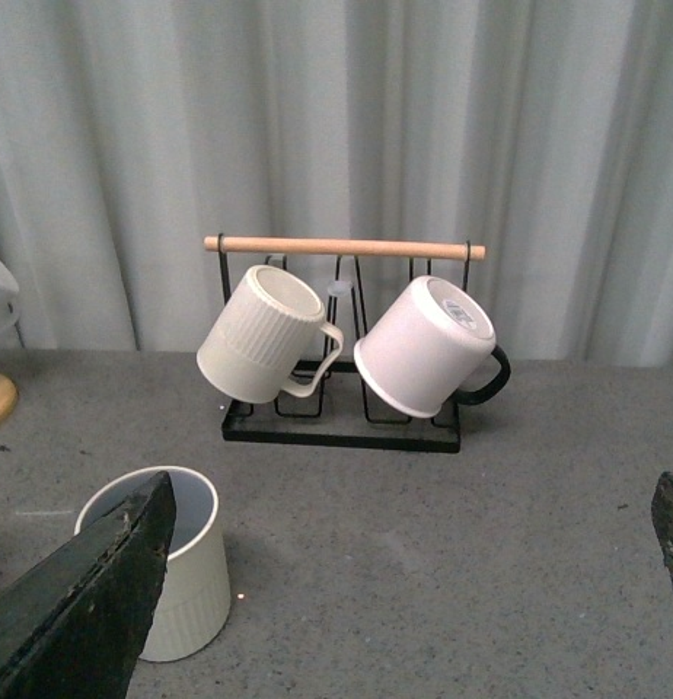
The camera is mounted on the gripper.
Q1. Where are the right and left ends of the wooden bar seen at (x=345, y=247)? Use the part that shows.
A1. (x=484, y=252) and (x=204, y=243)

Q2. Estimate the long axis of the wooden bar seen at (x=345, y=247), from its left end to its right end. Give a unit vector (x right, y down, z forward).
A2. [0.99, 0.05, -0.11]

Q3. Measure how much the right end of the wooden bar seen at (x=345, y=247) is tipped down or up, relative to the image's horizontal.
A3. Down by 2 degrees

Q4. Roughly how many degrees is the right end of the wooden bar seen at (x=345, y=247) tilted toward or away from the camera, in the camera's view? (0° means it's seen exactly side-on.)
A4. Toward by 6 degrees

